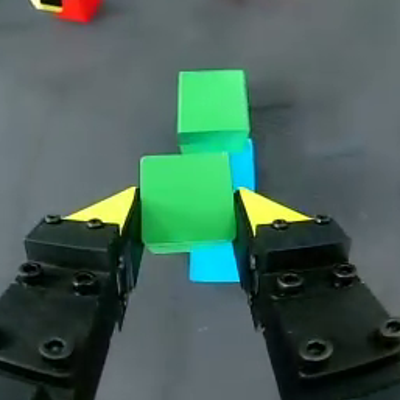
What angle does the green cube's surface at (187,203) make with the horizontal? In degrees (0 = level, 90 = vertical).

2°.

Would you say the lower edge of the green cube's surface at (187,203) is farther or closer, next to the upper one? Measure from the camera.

Closer.

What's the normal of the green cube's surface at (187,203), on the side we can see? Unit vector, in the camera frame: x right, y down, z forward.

x=0.01, y=-0.21, z=-0.98

